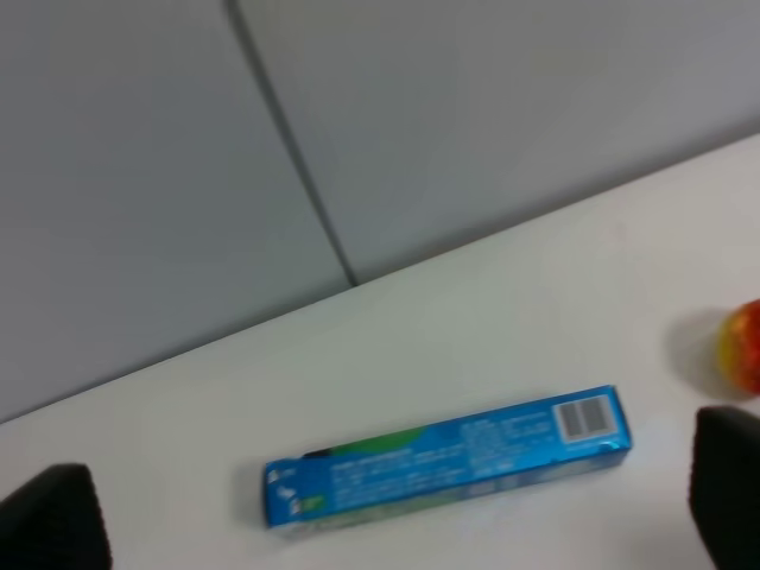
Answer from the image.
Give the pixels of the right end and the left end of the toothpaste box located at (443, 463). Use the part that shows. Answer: (626, 419) and (262, 509)
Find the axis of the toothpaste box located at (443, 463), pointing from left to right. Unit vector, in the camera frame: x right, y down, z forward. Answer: (0.97, -0.25, -0.04)
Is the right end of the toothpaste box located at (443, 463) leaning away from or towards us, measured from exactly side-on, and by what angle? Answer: towards us by 1°
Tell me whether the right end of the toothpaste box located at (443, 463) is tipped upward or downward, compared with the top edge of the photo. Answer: upward
